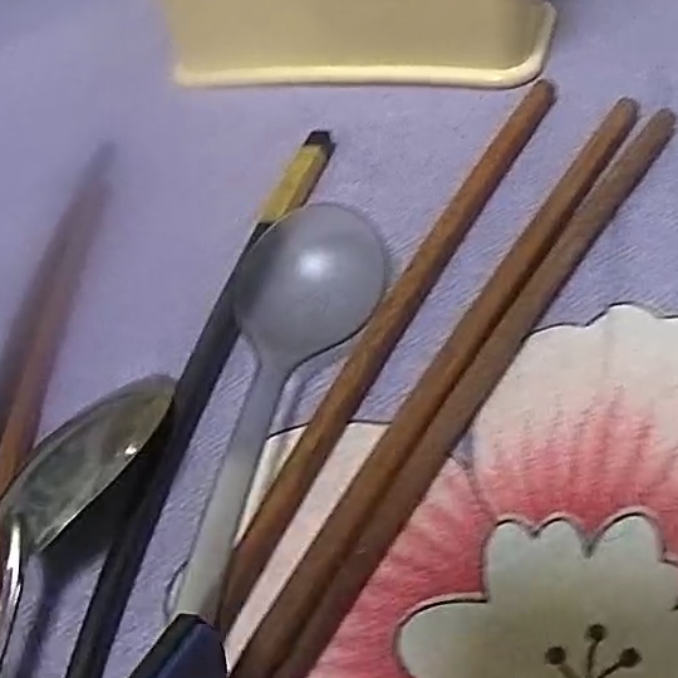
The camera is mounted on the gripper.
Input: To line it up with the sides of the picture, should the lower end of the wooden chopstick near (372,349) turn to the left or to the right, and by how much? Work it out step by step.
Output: Ends: lower (212,626); upper (550,82)
Result: Turn it to the right by 32°
